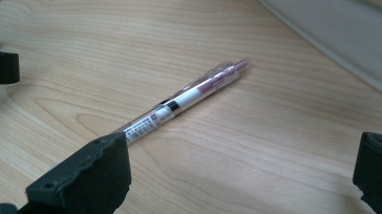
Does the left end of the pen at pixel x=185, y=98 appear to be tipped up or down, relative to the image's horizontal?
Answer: down
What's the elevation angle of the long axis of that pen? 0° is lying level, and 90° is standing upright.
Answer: 1°
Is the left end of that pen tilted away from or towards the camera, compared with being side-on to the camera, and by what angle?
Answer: towards by 8°
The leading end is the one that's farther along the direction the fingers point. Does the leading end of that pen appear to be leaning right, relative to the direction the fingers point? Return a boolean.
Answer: true
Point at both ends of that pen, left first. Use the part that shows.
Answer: x=122, y=138 and x=246, y=60
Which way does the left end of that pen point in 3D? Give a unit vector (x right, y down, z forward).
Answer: (-0.83, 0.54, -0.12)
